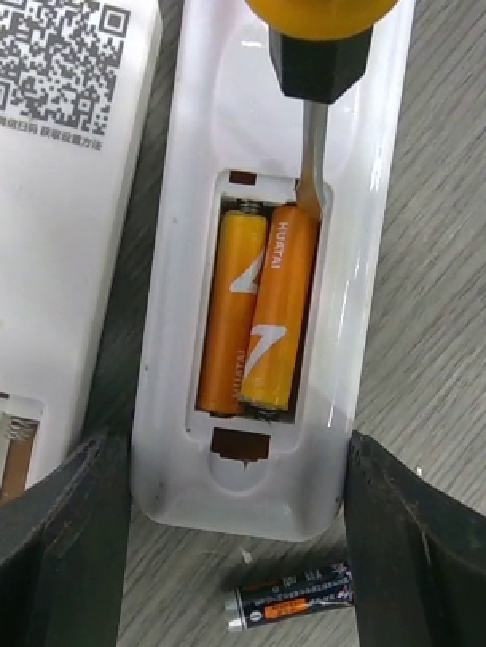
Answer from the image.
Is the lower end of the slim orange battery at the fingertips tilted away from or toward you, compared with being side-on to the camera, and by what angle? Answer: 2° toward
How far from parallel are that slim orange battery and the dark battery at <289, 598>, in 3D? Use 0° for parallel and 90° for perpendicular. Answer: 71°
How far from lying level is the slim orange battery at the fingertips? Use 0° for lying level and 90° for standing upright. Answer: 2°
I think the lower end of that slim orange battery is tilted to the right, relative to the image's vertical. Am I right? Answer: no
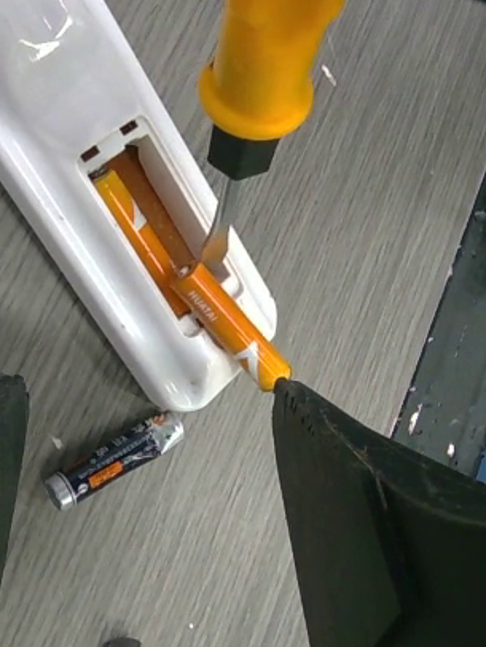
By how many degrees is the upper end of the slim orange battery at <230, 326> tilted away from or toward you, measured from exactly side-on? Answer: 23° toward
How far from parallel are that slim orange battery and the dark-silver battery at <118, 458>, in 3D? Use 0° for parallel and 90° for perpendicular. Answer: 67°
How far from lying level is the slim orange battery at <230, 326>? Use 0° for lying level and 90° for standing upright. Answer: 4°
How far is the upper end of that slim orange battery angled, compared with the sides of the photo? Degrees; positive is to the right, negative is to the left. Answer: -40
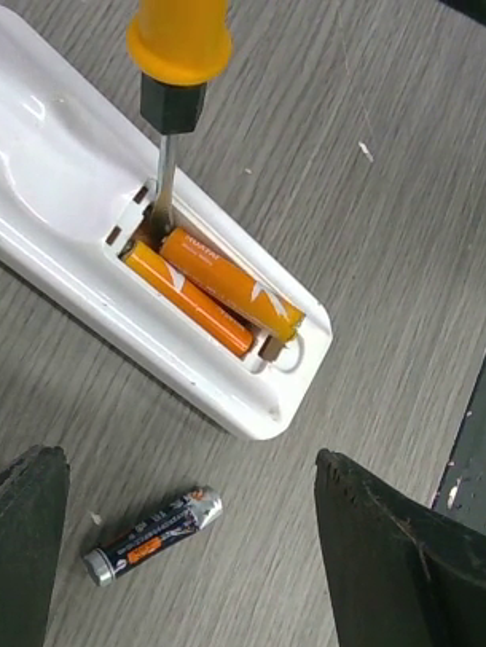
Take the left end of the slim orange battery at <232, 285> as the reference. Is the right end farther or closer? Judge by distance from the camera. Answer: farther
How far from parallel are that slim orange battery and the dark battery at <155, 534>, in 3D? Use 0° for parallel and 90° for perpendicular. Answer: 55°
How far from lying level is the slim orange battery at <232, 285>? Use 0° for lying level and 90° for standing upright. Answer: 12°
